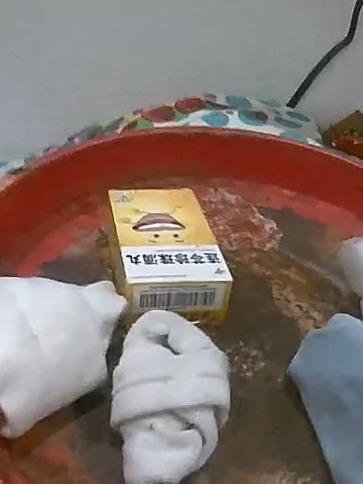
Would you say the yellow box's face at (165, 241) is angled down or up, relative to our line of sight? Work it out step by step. Normal (right, down, forward): x=0.12, y=-0.81, z=-0.57
Result: Up
